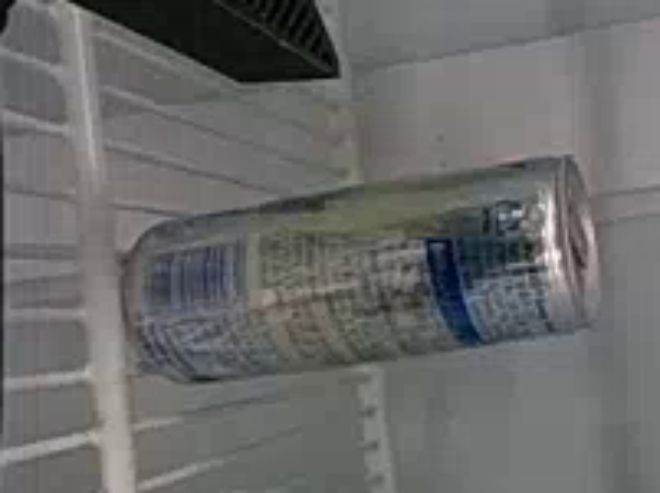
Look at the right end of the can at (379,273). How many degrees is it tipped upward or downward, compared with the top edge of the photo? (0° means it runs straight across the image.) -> up by 10 degrees
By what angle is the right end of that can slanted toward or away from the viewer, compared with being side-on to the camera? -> toward by 26 degrees
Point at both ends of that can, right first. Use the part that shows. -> (593,234) and (127,320)
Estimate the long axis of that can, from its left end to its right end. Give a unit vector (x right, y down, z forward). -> [0.87, -0.18, -0.45]
